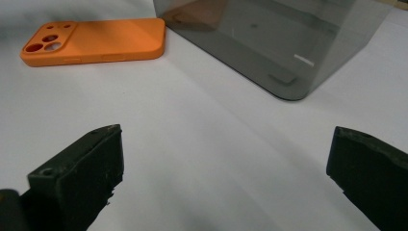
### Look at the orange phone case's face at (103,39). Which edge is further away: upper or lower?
Upper

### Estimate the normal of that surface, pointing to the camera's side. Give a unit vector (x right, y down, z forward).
[0.00, -0.62, -0.78]

